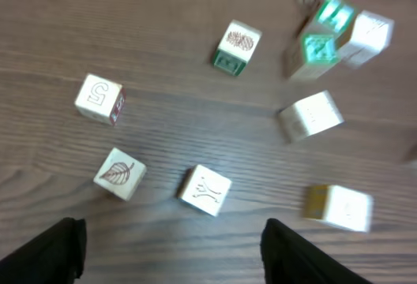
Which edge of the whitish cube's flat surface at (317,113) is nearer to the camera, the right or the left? left
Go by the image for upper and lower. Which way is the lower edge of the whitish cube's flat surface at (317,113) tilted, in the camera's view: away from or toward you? toward
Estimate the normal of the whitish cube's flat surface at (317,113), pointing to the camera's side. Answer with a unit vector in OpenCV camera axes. [0.19, -0.25, -0.95]
